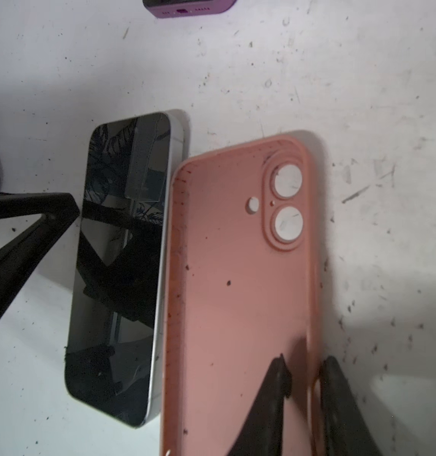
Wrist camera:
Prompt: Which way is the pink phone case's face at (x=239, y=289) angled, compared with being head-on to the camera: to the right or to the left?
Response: Left

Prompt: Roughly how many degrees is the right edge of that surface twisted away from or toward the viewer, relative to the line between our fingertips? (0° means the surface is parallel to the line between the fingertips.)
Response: 23° toward

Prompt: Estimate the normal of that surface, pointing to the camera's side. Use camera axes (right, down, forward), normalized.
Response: x=-0.65, y=-0.08, z=-0.76

